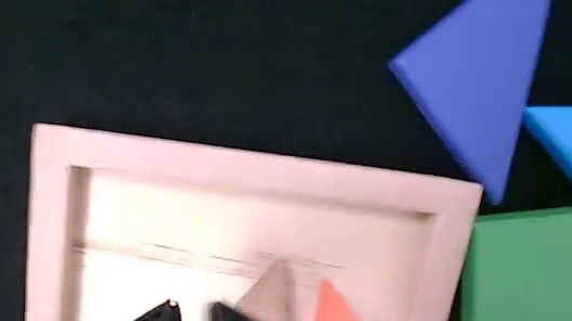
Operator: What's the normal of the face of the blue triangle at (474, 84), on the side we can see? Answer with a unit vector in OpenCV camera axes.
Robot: (0.06, 0.05, -1.00)
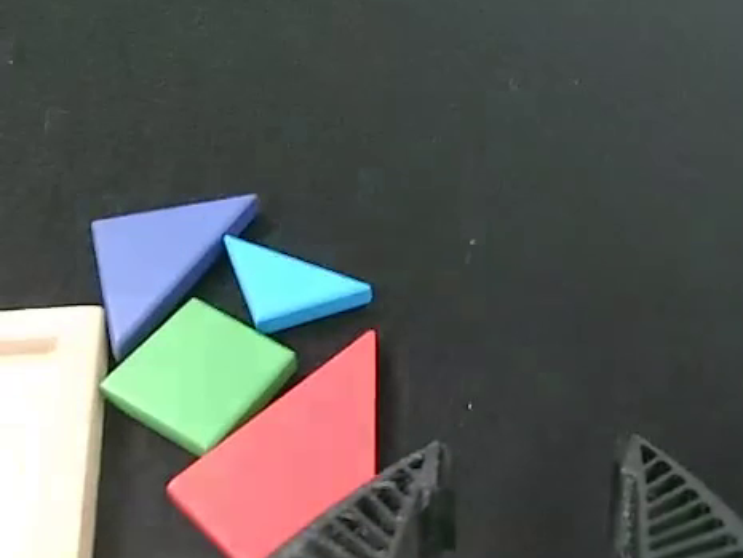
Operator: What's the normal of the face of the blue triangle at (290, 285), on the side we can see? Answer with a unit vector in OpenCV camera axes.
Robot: (-0.03, -0.58, -0.81)
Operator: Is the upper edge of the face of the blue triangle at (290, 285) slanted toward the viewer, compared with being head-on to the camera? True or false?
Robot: false
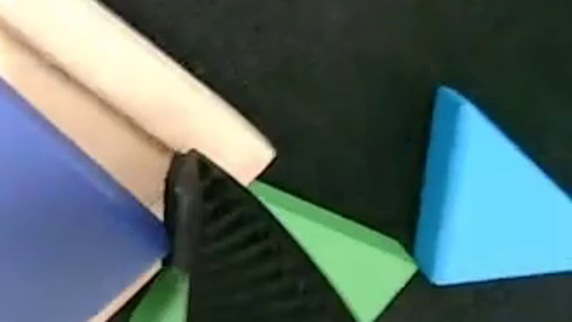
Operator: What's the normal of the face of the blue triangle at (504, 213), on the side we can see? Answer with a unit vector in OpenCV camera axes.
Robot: (0.32, 0.42, -0.85)
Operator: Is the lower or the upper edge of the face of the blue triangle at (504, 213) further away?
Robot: the lower edge
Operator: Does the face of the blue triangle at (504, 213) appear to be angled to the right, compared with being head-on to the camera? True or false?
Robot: true
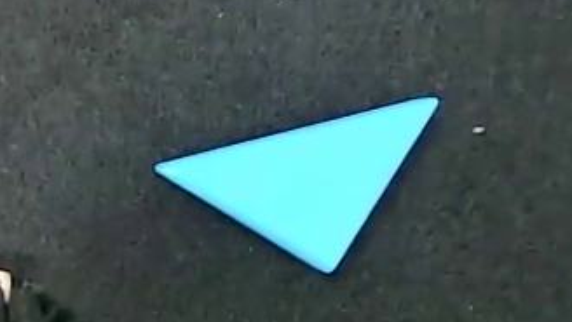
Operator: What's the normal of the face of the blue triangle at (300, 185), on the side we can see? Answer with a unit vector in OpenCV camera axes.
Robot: (0.18, -0.01, -0.98)
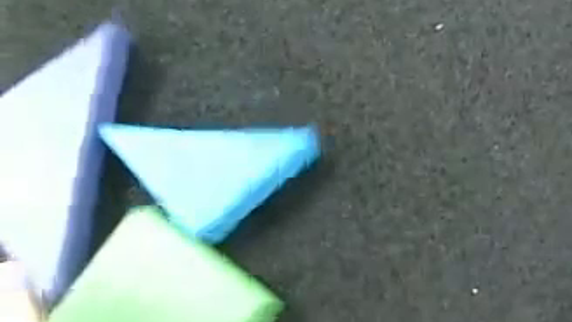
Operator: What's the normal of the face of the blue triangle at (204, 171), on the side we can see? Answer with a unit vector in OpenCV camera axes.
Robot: (-0.33, -0.32, -0.89)
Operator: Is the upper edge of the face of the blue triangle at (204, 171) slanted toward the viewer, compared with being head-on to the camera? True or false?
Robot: false
